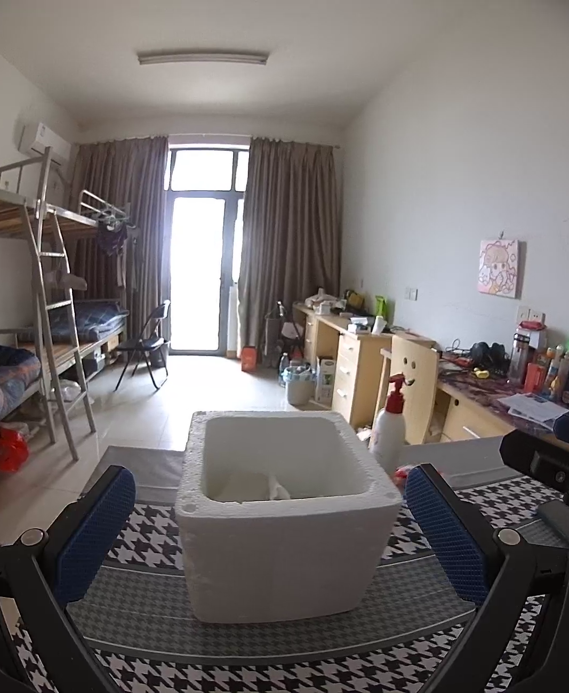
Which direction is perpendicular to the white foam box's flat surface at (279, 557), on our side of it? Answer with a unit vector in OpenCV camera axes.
[0.17, 0.23, -0.96]
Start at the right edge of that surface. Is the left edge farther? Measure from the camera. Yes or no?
No.
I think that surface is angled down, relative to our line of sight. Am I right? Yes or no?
Yes.
